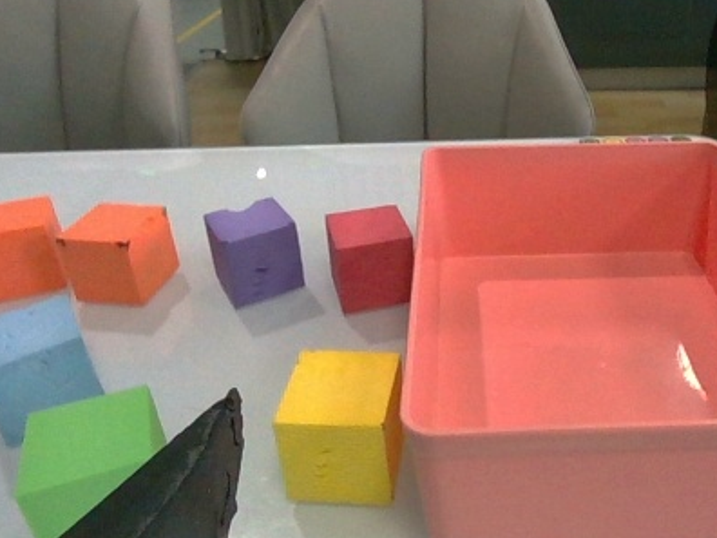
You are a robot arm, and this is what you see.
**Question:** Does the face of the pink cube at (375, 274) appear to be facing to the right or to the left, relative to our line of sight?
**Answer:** To the right.

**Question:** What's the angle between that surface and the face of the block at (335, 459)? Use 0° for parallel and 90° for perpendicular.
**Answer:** 18 degrees.

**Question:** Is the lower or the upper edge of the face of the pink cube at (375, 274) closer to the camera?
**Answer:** The upper edge.

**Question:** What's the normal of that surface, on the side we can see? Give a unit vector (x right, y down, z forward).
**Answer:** x=0.13, y=0.54, z=-0.83

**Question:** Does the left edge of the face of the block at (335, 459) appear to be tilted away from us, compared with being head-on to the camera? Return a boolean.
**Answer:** True

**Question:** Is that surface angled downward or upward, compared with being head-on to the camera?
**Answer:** Downward.

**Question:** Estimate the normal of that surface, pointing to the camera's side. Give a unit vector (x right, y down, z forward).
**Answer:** x=-0.19, y=0.53, z=-0.82

